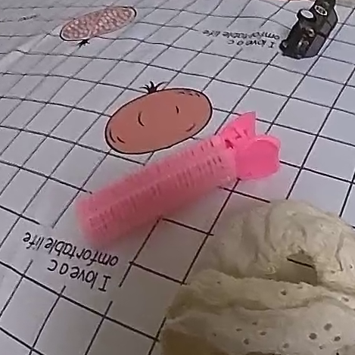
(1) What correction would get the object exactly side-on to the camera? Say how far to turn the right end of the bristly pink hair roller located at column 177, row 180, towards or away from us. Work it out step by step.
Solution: Ends: right column 276, row 132; left column 82, row 235
Axis, left to right (right, down, forward): [0.89, -0.43, 0.13]
Result: turn it towards us by 8°
